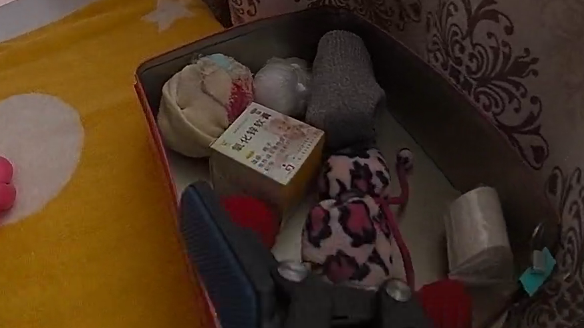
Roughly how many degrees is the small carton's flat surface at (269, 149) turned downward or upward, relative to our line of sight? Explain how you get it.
Normal (right, down, forward): x=0.08, y=-0.65, z=-0.75
Result: 43 deg up
